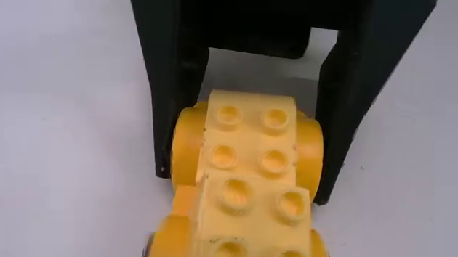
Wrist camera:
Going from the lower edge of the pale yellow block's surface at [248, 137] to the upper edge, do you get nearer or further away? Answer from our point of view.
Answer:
Further away
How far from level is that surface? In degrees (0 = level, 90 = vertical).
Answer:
2°
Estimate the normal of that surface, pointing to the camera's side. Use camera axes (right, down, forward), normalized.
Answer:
x=0.06, y=-0.58, z=-0.81
